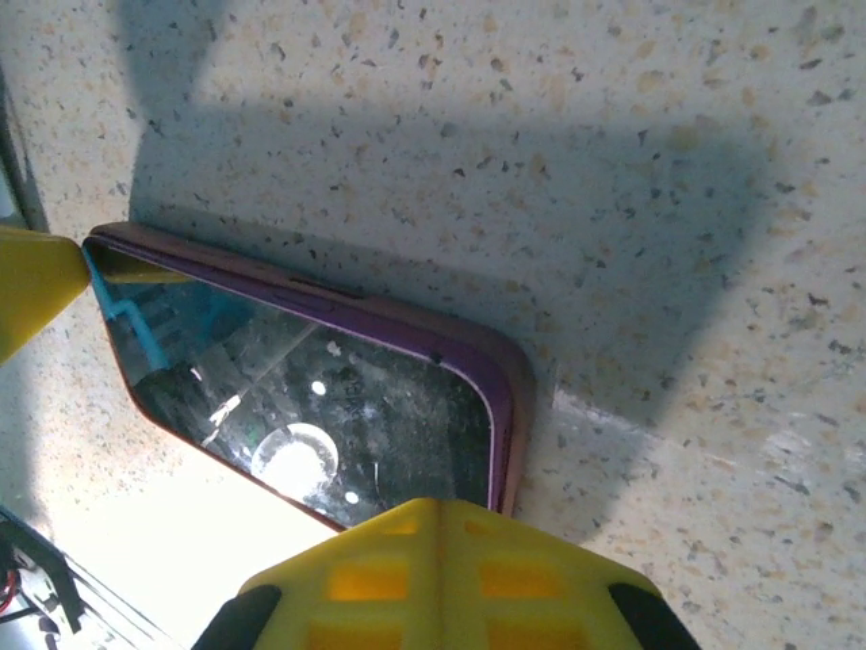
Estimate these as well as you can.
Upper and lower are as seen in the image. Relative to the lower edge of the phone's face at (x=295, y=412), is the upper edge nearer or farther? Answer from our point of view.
nearer
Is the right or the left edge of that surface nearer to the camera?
right
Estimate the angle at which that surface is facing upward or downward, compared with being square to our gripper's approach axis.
down by 2°
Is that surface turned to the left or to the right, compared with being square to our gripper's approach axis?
left
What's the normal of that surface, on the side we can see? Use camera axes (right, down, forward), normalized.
(-0.53, 0.40, -0.75)
